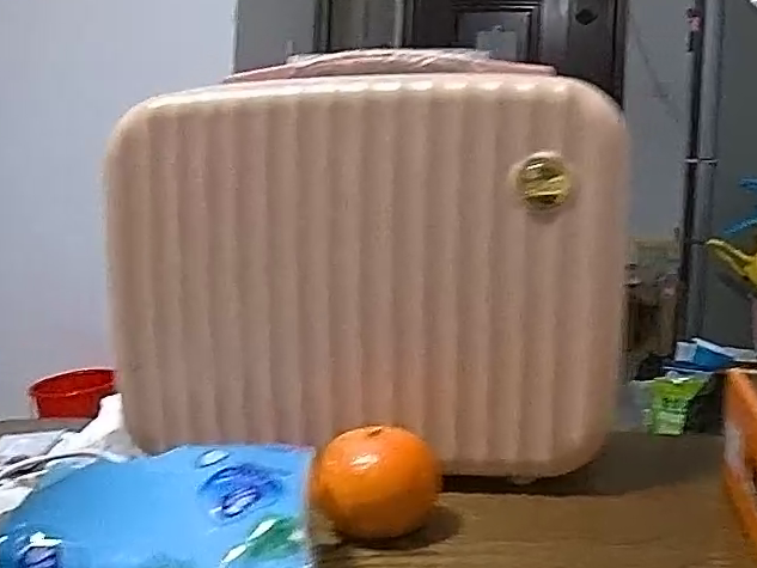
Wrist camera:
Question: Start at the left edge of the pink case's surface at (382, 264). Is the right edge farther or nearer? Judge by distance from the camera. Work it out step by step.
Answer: Normal (right, down, forward): (-0.18, 0.14, -0.97)
Result: Nearer

